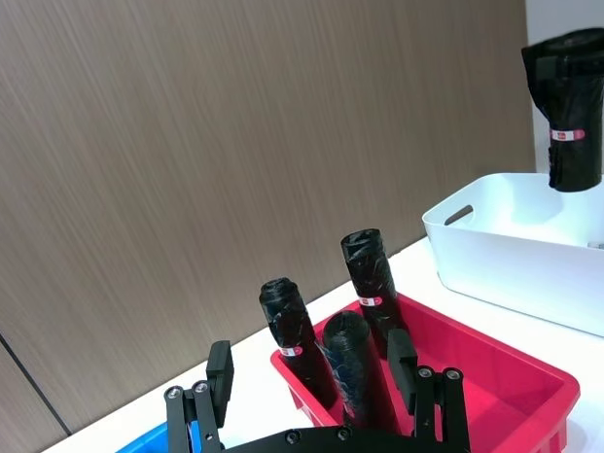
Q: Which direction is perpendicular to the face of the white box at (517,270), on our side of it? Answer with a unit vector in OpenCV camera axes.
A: x=-0.77, y=0.50, z=-0.40
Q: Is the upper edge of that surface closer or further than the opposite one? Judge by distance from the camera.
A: Closer
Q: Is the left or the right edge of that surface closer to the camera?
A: Right
